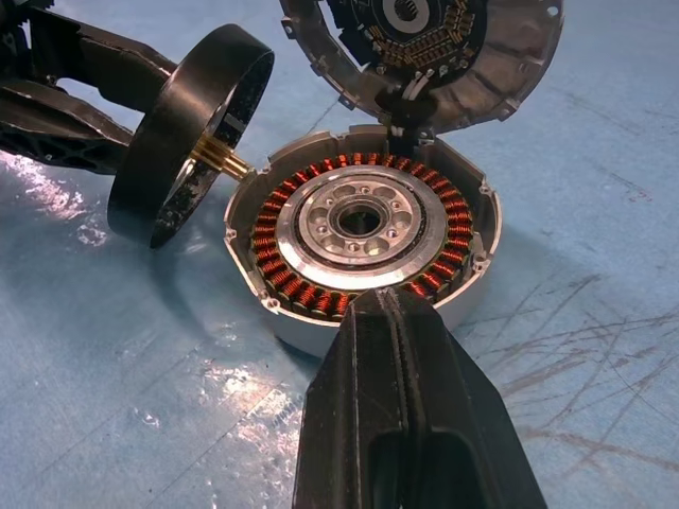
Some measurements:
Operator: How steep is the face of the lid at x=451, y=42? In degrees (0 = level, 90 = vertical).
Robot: 89 deg
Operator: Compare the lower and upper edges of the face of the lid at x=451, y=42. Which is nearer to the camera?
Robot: The upper edge
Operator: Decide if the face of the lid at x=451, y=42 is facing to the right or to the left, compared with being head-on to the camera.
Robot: To the left
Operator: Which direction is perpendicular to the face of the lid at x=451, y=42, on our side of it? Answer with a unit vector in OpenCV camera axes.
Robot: x=-0.56, y=0.69, z=-0.46
